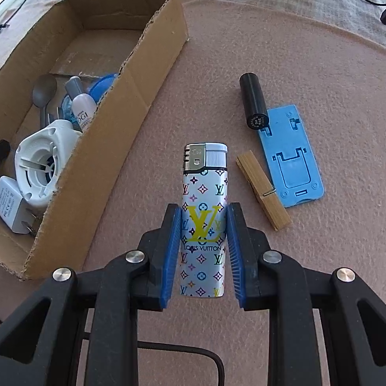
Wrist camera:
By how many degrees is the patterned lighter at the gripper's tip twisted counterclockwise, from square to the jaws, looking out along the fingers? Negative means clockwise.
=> 0
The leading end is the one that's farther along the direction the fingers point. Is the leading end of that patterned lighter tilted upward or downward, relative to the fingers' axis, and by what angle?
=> 62° up.
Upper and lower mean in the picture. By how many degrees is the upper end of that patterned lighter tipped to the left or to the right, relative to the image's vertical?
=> 0°.
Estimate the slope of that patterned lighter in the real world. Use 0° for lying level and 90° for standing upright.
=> 11°.
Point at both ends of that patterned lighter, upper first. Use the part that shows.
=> column 204, row 142 and column 204, row 297
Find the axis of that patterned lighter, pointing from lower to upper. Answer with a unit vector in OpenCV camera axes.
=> [0.01, -1.00, 0.04]
